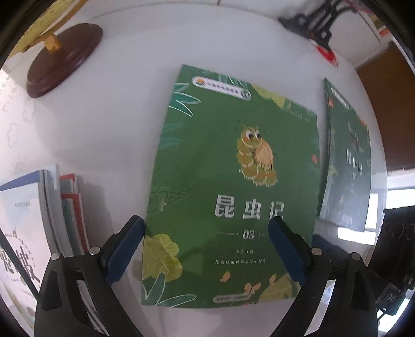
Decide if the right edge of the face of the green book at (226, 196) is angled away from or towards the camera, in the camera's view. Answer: Away from the camera
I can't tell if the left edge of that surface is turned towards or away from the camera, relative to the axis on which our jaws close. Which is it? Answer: Towards the camera
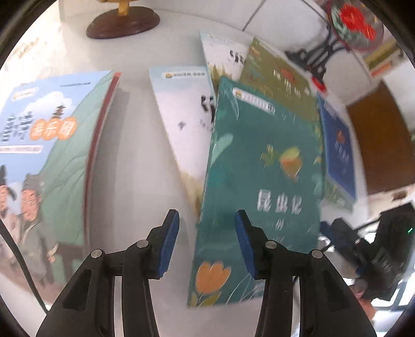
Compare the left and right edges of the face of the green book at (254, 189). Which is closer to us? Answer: The left edge
